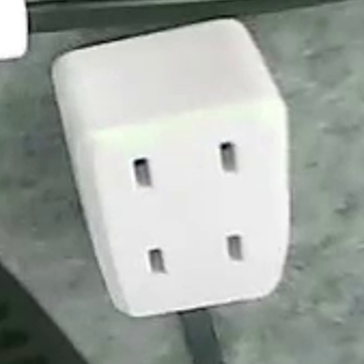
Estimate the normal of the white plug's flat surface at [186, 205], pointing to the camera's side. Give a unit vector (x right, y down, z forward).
(0.31, 0.66, -0.69)

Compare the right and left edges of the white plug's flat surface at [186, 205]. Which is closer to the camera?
Left.

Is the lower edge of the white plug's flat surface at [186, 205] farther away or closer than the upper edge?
Farther away.

